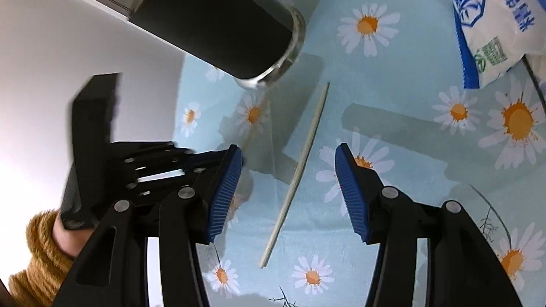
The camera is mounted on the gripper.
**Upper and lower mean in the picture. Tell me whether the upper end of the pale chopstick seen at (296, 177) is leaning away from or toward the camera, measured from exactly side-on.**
Toward the camera.

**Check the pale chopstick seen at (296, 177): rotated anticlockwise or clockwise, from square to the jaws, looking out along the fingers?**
Clockwise.

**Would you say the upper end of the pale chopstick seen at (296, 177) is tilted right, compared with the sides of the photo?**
Yes.

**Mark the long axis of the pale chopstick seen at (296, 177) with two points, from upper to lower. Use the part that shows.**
(327, 82) and (261, 268)

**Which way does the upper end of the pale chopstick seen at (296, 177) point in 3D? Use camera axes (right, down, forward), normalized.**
(0.32, -0.94, -0.10)

